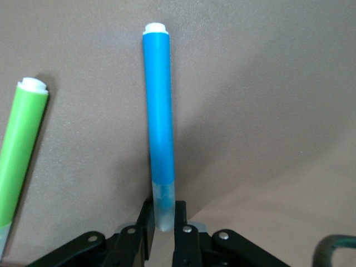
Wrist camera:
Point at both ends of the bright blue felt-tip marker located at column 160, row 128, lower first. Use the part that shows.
column 166, row 230 and column 155, row 23
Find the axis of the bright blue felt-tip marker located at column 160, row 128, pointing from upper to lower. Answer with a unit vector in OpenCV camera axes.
(0.03, 0.97, 0.25)
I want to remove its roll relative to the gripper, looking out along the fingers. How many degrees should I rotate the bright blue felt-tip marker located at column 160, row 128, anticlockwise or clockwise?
turn it 1° clockwise
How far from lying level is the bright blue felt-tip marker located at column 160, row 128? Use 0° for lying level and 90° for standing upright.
2°
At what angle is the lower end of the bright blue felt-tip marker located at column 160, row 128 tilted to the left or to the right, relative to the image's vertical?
3° to the right
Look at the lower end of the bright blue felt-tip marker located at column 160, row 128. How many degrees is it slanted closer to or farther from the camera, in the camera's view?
16° farther from the camera
